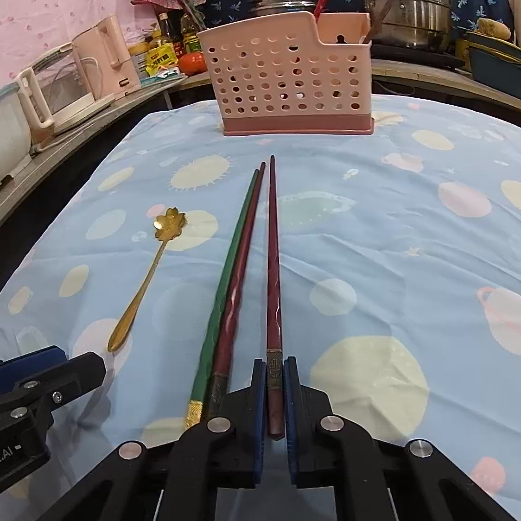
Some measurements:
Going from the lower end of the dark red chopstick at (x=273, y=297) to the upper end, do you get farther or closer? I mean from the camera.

farther

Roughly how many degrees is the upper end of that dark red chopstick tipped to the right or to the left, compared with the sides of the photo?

0 degrees

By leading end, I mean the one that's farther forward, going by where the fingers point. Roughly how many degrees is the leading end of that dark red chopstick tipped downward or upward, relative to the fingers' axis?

up by 36 degrees

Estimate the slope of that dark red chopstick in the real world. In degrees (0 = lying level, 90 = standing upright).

3 degrees

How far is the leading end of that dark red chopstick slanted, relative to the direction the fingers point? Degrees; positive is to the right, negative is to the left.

-1

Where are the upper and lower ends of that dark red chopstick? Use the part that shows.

(x=272, y=155) and (x=274, y=439)

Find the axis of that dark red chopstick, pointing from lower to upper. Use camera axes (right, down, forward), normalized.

(0.03, -0.69, 0.73)

